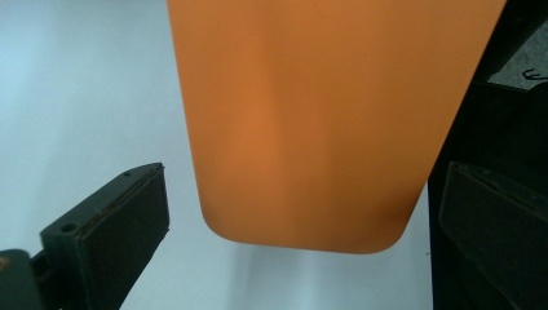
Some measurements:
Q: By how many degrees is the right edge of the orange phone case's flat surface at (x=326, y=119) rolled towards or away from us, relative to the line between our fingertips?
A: towards by 5 deg
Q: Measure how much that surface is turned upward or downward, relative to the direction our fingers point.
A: down by 16 deg
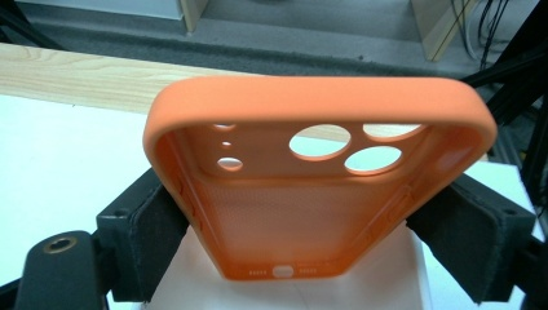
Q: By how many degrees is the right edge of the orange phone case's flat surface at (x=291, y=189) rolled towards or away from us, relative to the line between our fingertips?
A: away by 2 deg
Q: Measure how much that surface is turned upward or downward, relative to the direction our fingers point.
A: down by 35 deg
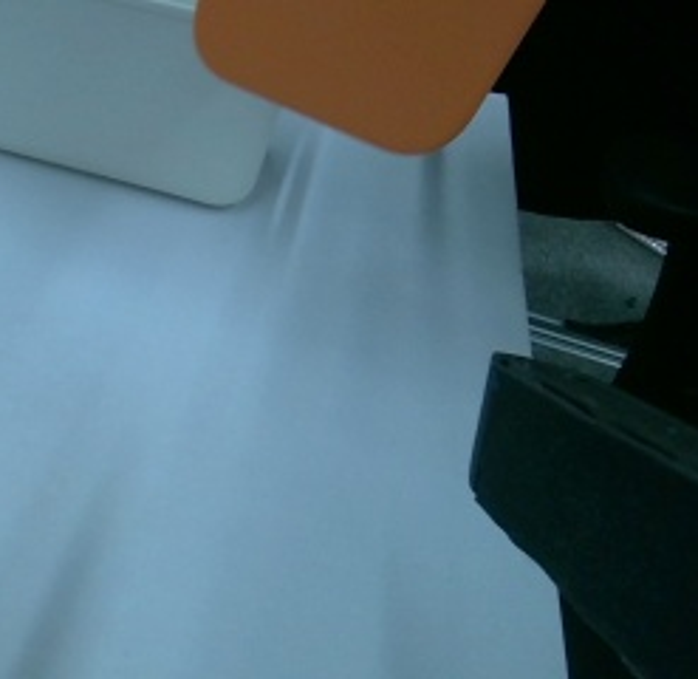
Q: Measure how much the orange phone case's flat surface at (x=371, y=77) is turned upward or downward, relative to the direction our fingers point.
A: down by 20 deg
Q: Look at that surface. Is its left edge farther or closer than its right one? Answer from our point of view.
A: farther
